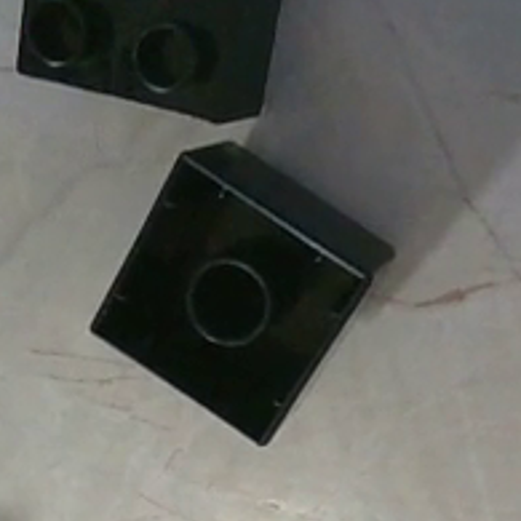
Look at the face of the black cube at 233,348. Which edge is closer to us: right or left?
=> Right.
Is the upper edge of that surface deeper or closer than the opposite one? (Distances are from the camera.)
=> Closer.
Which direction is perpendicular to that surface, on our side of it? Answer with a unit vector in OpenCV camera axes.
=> [-0.29, 0.12, -0.95]
